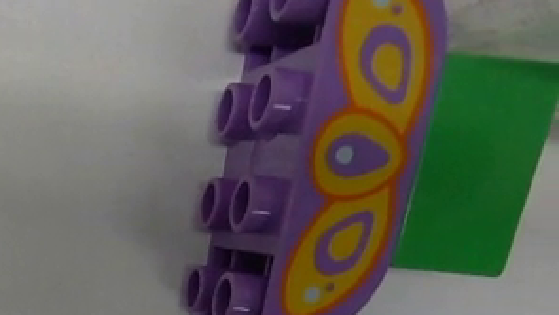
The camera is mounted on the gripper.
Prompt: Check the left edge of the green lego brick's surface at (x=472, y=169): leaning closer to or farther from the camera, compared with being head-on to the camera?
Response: closer

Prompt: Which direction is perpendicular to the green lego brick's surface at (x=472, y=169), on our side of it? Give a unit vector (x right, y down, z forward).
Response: (0.37, -0.03, -0.93)

